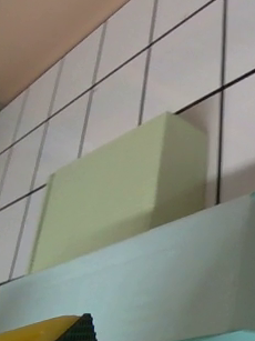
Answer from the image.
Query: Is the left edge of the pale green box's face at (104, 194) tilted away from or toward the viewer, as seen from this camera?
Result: Away.
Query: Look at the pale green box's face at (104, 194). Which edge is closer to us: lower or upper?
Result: Lower.
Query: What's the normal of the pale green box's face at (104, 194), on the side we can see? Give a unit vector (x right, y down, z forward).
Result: [-0.80, -0.34, -0.49]
